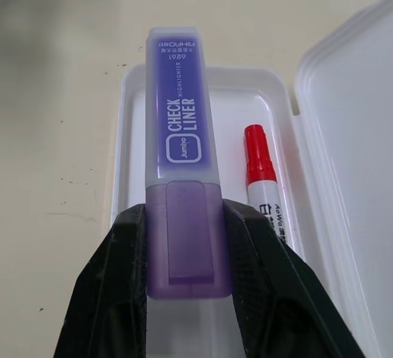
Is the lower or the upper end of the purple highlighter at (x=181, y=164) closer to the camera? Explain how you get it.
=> Ends: upper (x=173, y=25); lower (x=189, y=298)
Axis, lower to upper (right, down, forward): x=-0.07, y=-0.90, z=0.43
Result: the lower end
